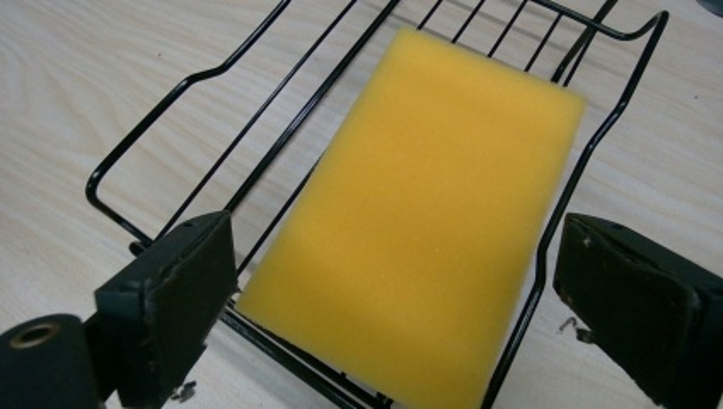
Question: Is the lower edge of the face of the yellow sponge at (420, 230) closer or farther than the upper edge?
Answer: closer

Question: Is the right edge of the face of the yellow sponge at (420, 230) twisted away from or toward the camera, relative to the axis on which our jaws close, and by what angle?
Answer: 2° toward

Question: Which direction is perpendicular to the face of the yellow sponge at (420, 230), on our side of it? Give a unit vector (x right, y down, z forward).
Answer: x=-0.02, y=-0.32, z=-0.95

